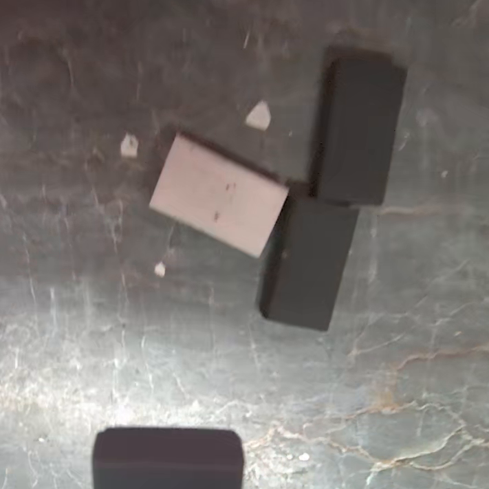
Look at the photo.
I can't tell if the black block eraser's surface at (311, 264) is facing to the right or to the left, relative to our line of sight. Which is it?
right
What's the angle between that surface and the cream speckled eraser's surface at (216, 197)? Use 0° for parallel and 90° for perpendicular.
0 deg
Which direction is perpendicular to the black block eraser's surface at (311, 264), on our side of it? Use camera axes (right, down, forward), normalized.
(0.19, 0.07, -0.98)
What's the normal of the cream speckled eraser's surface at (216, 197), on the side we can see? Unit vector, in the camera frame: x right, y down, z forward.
(0.18, 0.07, -0.98)
